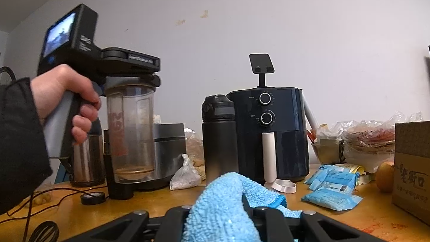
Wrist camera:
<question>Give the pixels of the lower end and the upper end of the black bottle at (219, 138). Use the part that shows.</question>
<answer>(222, 182) and (216, 94)</answer>
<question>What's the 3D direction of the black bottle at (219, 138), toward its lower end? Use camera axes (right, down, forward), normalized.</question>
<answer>[0.07, 1.00, -0.01]</answer>
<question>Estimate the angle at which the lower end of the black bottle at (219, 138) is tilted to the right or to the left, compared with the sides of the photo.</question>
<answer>To the right by 4 degrees</answer>
